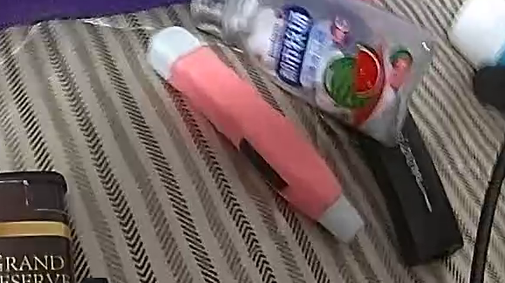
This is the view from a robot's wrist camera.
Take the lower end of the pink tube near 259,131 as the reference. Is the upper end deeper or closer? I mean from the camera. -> Deeper.
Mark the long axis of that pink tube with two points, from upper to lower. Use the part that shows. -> 156,33 and 355,235
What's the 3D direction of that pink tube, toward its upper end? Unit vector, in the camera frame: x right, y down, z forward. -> (-0.69, -0.69, 0.23)
